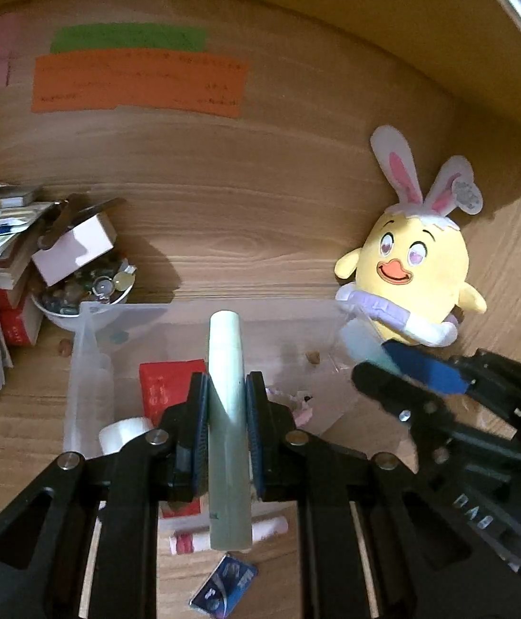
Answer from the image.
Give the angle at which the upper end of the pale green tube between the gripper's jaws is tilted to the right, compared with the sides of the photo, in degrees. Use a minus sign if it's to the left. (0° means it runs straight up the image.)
-2
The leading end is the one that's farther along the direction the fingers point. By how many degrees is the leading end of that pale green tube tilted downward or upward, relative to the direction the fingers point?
37 degrees up
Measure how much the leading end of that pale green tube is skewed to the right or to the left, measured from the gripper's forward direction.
3 degrees left
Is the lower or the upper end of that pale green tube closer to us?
lower
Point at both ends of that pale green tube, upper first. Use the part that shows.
(223, 310) and (233, 551)
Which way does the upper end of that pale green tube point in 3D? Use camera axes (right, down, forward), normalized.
x=-0.11, y=-0.79, z=0.60
